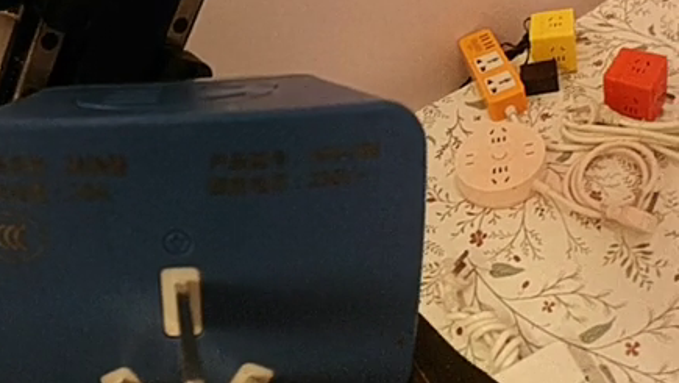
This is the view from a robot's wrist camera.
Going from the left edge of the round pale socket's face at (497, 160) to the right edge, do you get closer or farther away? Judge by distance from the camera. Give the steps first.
Normal (right, down, forward): [-0.30, -0.68, -0.67]
Result: Closer.
